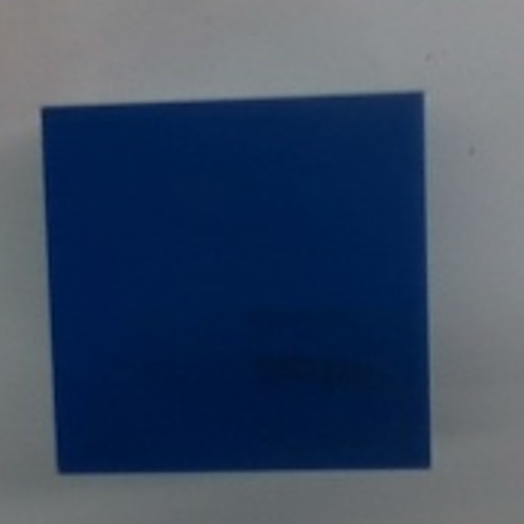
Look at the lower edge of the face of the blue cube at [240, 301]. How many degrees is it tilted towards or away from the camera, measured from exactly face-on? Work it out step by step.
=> Normal (right, down, forward): [0.01, 0.07, -1.00]
Result: Away by 6 degrees
